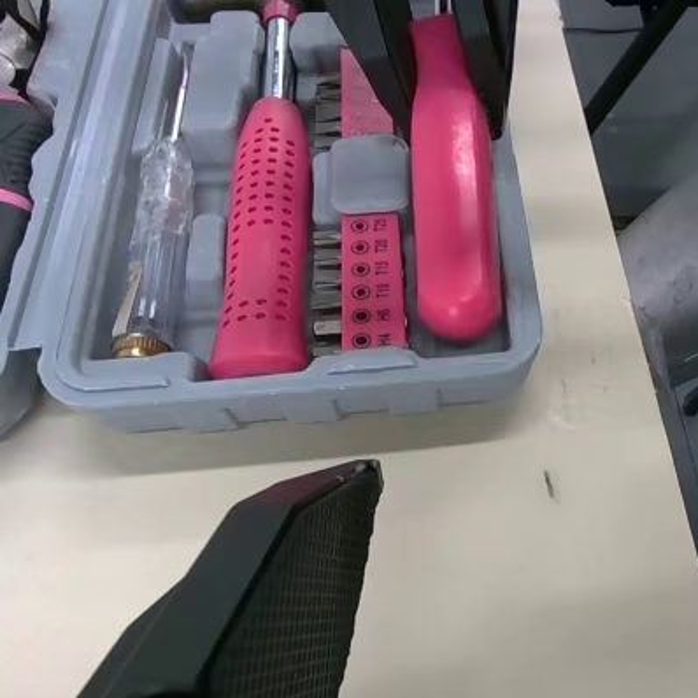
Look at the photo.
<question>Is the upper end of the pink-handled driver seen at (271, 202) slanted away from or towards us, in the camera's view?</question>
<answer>away</answer>
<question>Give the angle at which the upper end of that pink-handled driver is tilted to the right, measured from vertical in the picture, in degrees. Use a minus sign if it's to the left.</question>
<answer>4</answer>
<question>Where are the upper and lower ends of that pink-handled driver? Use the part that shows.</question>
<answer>(284, 0) and (259, 381)</answer>
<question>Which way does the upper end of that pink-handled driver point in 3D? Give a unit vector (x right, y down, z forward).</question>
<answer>x=0.00, y=-0.80, z=0.60</answer>
